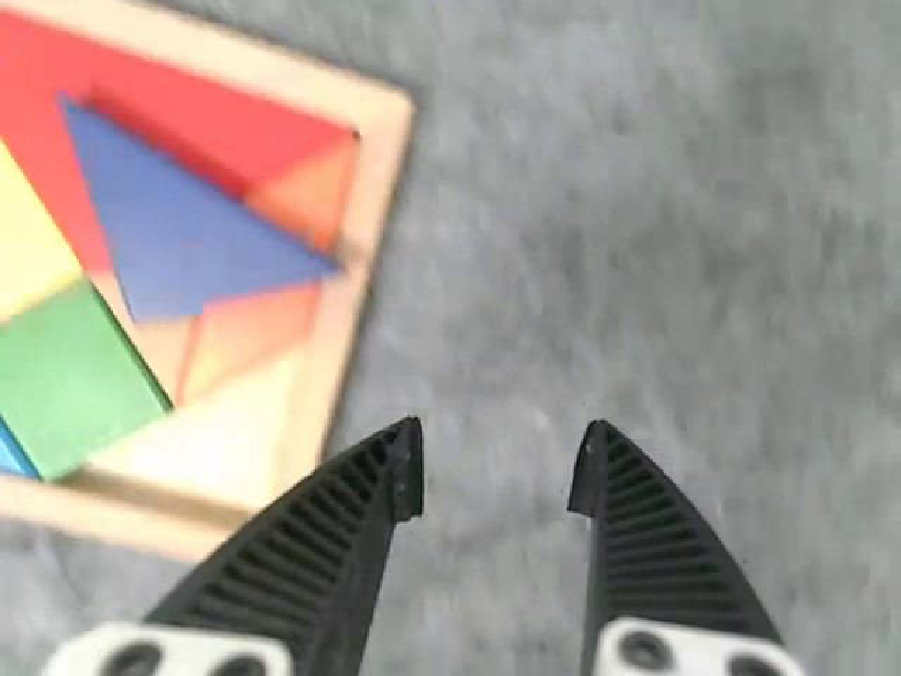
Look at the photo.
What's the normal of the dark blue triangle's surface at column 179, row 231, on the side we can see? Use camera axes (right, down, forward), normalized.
[0.01, 0.22, -0.98]
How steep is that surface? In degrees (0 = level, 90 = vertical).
5 deg
